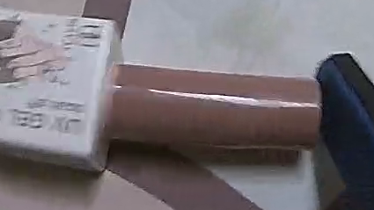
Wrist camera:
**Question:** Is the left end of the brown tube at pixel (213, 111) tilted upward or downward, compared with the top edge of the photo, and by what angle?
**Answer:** 3 deg up

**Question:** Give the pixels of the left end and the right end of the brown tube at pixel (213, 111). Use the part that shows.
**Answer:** (107, 103) and (320, 114)

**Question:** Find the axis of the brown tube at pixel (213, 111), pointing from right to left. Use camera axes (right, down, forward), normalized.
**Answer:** [-1.00, -0.07, 0.01]

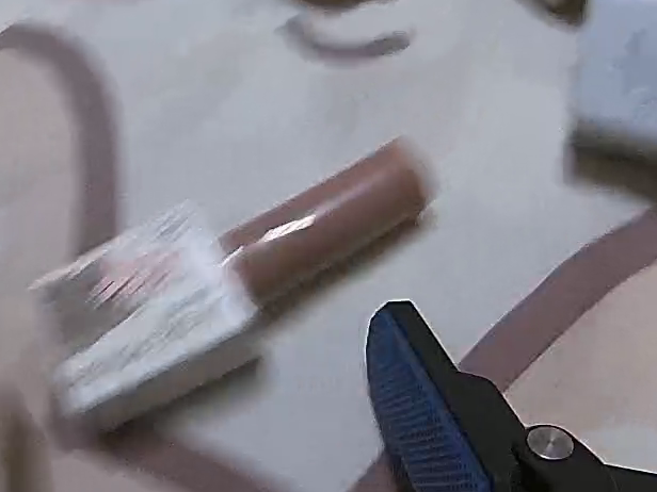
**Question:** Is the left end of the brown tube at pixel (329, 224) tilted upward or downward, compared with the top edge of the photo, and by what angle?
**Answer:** 30 deg down

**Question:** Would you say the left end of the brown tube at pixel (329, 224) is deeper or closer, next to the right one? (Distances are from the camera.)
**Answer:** closer

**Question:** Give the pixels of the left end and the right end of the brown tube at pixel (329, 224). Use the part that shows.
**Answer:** (234, 277) and (422, 168)

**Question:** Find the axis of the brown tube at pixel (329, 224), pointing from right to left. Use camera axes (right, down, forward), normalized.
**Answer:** [-0.85, 0.49, -0.19]

